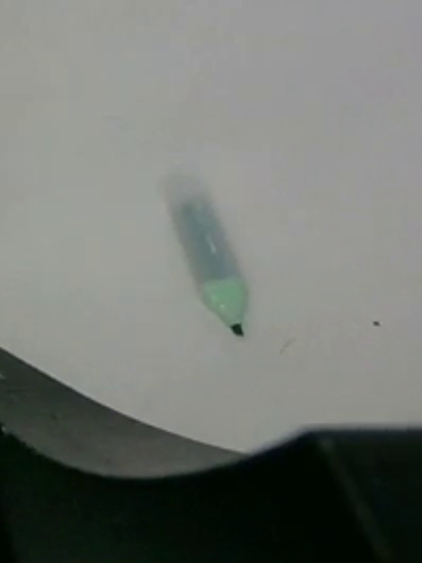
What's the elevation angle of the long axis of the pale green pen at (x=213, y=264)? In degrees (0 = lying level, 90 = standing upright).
0°
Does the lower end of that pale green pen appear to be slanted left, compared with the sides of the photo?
no
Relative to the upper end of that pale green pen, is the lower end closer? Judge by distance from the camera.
yes
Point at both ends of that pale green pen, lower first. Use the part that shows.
(x=242, y=335) and (x=185, y=196)
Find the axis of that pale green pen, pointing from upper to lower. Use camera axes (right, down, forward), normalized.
[0.29, 0.86, -0.41]
